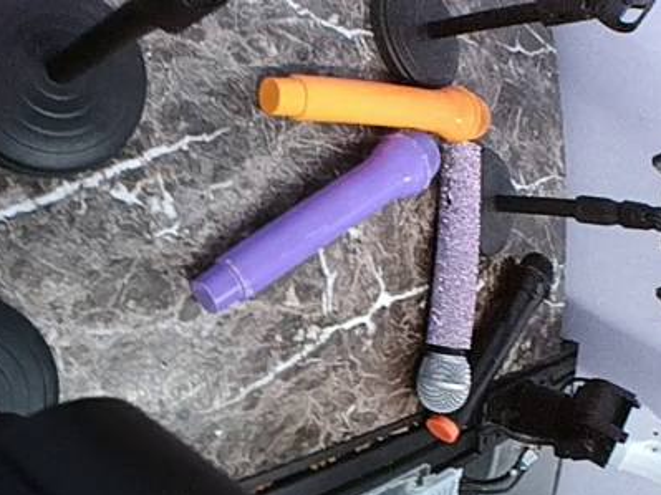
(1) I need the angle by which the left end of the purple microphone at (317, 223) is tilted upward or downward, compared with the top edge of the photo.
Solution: 34 degrees down
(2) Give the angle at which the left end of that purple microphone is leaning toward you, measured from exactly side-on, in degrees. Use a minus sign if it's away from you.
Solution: 37
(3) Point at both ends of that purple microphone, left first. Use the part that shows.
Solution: (199, 303) and (437, 145)
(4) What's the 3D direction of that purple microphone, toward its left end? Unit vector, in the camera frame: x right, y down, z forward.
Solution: (-0.68, 0.48, -0.56)
